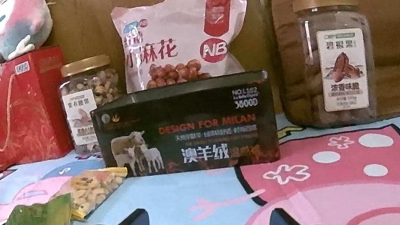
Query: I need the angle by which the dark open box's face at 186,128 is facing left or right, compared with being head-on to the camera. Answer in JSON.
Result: {"direction": "left", "degrees": 15}
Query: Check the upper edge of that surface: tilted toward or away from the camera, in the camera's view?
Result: toward
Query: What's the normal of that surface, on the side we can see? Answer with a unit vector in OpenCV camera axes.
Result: x=-0.20, y=0.23, z=-0.95
